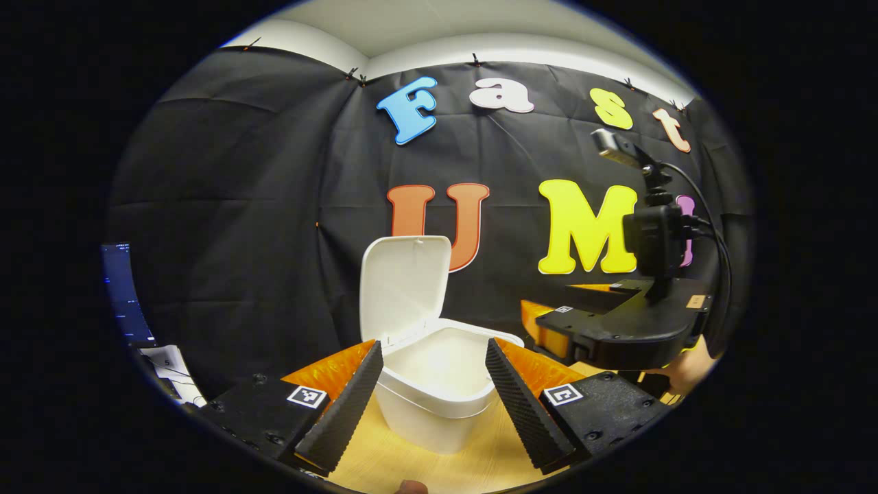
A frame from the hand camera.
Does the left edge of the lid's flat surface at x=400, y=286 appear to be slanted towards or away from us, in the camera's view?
Towards
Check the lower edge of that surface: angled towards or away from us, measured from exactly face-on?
Away
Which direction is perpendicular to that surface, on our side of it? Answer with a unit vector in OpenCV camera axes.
(0.82, 0.18, -0.54)
